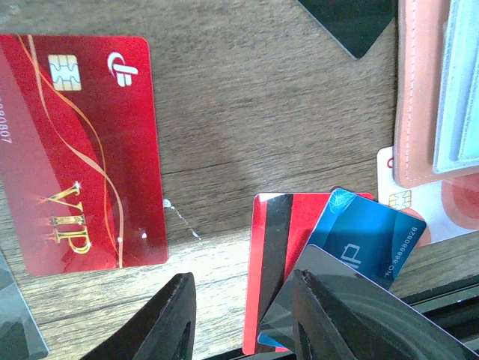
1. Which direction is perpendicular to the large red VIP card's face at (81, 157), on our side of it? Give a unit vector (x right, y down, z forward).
[0.16, 0.30, -0.94]
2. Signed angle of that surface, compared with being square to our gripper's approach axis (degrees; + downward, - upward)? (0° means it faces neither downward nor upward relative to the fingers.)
-7
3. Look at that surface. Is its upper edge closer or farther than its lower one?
Closer.
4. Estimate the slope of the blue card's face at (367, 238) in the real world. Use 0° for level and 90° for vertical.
1 deg.
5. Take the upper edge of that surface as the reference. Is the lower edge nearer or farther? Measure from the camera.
Farther.
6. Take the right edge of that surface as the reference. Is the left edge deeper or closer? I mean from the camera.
Closer.
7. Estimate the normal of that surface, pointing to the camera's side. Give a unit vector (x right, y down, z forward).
[0.15, 0.29, -0.95]
